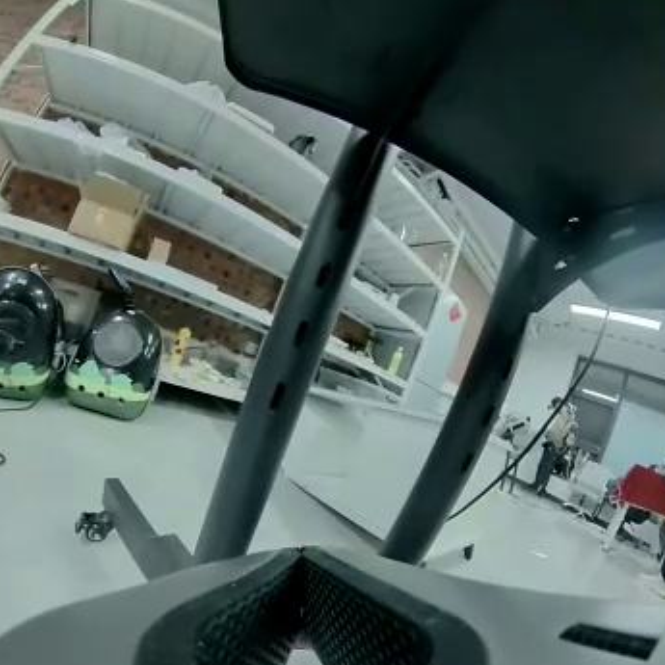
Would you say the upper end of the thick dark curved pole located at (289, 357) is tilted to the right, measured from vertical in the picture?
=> Yes
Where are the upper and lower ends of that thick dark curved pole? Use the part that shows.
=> (373, 135) and (216, 568)
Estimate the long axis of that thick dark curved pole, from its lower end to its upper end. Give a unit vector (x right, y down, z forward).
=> (0.34, -0.93, 0.14)
